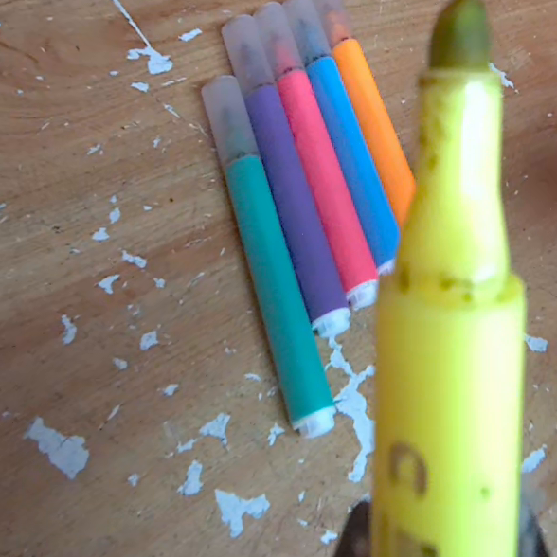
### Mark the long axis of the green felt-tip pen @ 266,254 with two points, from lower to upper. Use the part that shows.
318,435 and 216,77

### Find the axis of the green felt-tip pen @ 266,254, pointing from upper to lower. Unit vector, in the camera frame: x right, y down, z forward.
x=0.29, y=0.91, z=-0.30

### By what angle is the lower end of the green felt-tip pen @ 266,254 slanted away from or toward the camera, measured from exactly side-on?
21 degrees toward the camera.

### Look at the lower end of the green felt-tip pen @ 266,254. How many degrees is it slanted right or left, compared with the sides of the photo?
16 degrees right.

